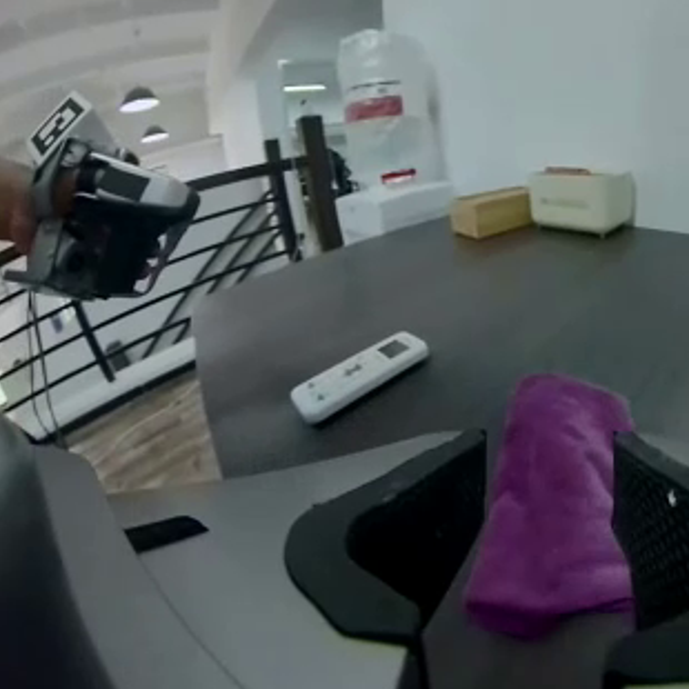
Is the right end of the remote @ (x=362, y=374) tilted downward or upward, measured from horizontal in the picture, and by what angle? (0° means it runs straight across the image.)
29 degrees up

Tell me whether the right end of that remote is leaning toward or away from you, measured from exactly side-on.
away

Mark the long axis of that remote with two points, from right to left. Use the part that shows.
(x=423, y=340) and (x=296, y=410)

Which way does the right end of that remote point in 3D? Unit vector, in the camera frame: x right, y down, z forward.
[0.88, -0.43, 0.18]

